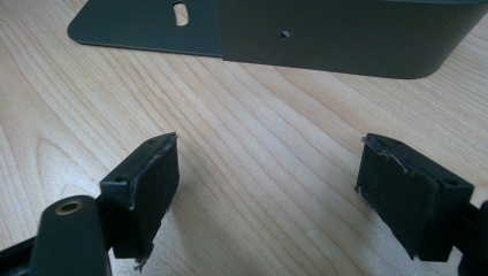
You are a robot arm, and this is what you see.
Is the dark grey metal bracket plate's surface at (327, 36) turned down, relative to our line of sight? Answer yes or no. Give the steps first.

Normal (right, down, forward): (-0.15, 0.86, -0.49)
Result: yes

